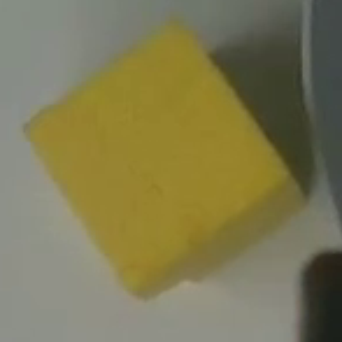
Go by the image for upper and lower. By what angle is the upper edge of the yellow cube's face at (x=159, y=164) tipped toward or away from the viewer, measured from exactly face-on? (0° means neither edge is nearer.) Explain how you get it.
Normal (right, down, forward): x=-0.14, y=-0.13, z=-0.98
Result: Away by 8°

